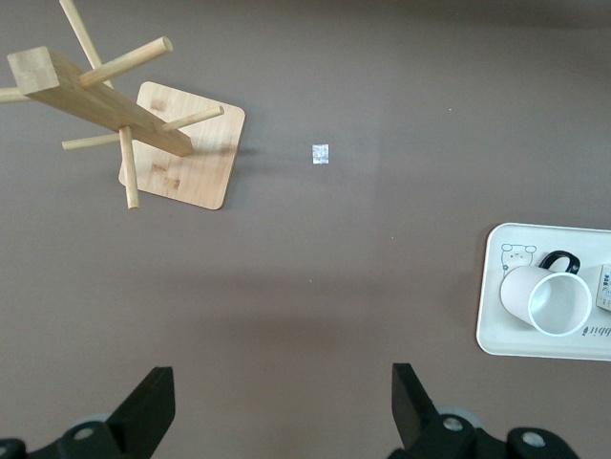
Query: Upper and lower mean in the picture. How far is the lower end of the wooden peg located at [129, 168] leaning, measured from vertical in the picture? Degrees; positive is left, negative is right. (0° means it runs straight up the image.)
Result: -7
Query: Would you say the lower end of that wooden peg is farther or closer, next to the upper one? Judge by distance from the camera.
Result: Closer.
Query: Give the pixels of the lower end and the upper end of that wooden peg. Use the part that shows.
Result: [134, 208] and [124, 126]
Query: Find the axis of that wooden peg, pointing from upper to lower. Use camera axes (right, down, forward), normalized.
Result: x=0.22, y=0.95, z=-0.24
